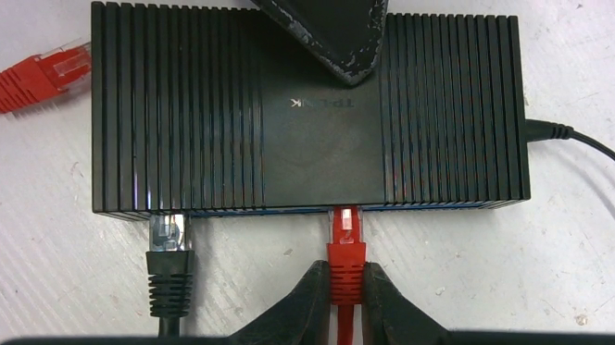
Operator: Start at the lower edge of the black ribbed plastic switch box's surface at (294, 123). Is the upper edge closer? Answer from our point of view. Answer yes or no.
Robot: no
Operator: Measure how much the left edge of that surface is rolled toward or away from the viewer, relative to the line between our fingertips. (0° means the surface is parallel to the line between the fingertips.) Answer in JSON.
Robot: {"direction": "toward", "degrees": 7}
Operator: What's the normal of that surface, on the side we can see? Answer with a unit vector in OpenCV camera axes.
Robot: [0.01, -0.18, -0.98]
